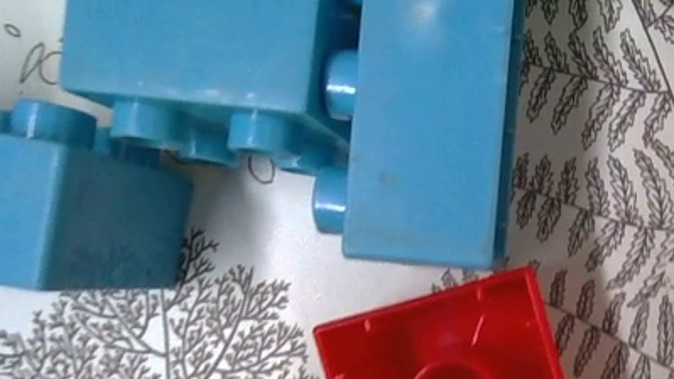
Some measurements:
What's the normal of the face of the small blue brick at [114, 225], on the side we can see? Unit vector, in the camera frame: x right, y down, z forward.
x=0.94, y=0.13, z=-0.30

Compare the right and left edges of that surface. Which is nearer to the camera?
left

